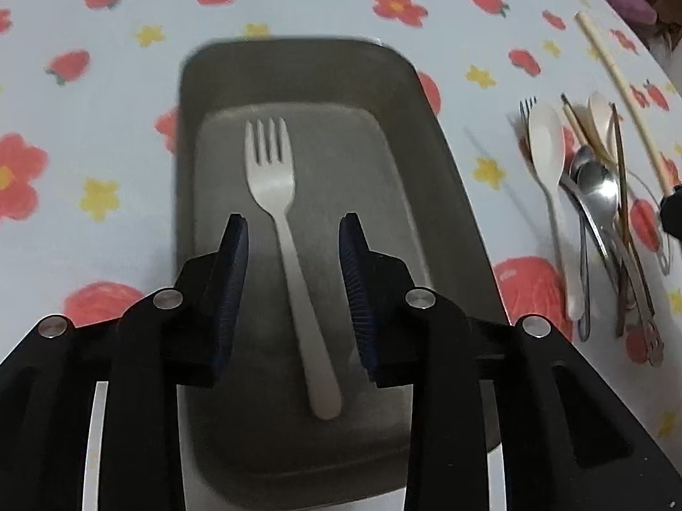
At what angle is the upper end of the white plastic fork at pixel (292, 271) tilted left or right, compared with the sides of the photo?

Left by 14 degrees

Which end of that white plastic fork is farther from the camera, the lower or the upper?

The upper end

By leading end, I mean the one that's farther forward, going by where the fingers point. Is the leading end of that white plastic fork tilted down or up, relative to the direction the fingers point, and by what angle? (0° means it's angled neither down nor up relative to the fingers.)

Up by 40 degrees

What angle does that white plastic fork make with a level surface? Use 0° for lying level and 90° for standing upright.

2 degrees

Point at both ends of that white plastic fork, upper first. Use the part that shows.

(257, 120) and (331, 419)

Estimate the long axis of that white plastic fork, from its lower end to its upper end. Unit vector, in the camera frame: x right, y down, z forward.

[-0.28, -0.93, 0.24]

